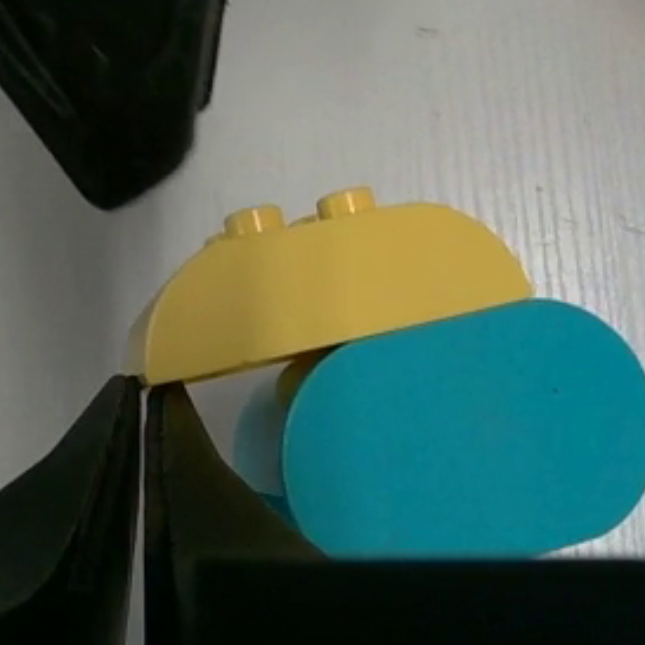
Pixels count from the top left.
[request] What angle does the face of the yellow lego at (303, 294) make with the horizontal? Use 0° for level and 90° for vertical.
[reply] 17 deg
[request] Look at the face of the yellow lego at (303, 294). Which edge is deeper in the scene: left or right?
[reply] the right edge
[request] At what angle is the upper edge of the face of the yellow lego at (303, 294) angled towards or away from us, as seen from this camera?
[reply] away from us by 10 deg
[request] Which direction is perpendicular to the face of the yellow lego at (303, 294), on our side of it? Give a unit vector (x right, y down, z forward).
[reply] x=0.28, y=-0.13, z=-0.95
